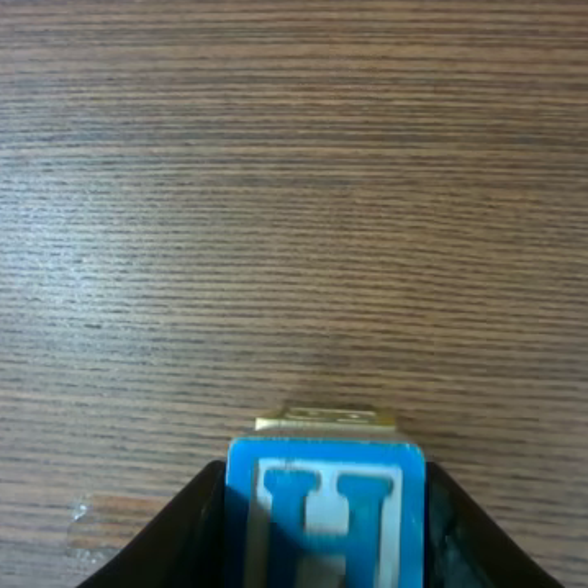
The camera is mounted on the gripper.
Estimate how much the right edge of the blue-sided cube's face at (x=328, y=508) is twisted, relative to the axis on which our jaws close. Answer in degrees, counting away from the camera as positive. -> -3
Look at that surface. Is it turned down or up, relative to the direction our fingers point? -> up
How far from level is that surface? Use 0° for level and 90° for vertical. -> 3°
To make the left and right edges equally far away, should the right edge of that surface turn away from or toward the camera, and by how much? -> turn it away from the camera by 3°
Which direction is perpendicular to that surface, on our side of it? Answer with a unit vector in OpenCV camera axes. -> (-0.12, -0.11, -0.99)
